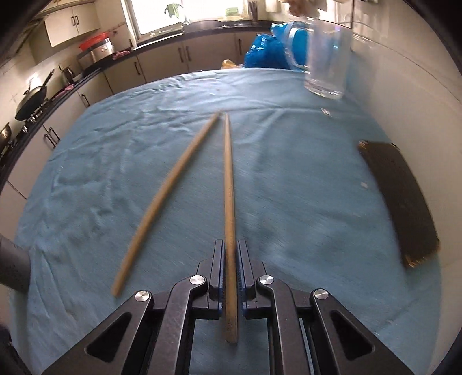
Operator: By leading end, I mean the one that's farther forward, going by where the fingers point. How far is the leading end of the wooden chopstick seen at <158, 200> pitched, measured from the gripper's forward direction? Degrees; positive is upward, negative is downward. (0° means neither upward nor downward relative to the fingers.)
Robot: 46
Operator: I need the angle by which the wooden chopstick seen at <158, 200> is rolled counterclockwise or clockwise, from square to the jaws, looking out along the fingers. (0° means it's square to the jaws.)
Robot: CW by 27 deg.
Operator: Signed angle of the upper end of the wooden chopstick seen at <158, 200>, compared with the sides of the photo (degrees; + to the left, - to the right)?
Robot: -30
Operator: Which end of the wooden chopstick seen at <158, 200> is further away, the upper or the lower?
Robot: Upper.
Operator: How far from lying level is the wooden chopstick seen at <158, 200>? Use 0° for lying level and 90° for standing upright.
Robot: 0 deg.
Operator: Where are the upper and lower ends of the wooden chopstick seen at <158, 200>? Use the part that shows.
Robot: <218, 111> and <113, 295>
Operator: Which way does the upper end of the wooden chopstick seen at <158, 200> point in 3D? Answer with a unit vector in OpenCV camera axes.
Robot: x=0.33, y=-0.79, z=0.52
